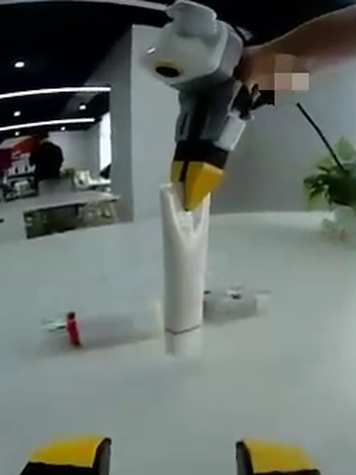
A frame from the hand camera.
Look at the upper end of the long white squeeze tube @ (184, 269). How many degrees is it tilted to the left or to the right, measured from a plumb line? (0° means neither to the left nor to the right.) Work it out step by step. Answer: Ends: upper (184, 183); lower (184, 355)
Axis, lower to upper (right, down, forward): (-0.01, -0.97, -0.24)
Up: (-0.01, -0.97, -0.24)
Result: 0 degrees.
